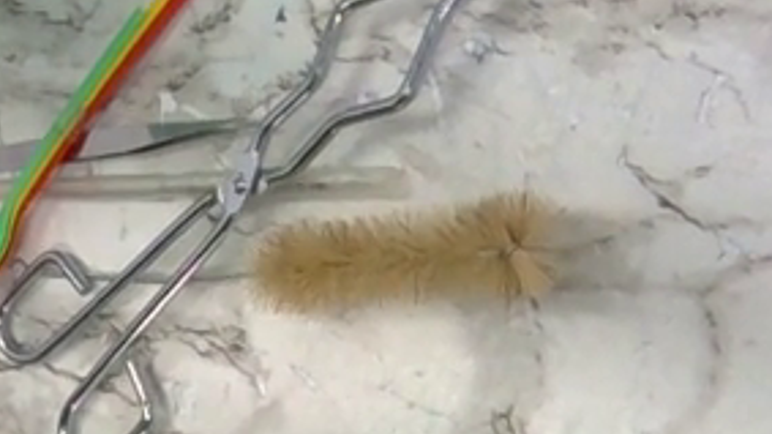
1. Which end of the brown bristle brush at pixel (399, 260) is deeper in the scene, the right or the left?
Left.
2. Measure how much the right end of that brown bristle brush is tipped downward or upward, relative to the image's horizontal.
Up by 6 degrees.
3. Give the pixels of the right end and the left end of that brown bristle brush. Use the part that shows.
(556, 242) and (252, 276)
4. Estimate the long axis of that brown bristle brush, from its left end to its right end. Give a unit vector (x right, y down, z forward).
(0.89, -0.11, -0.44)
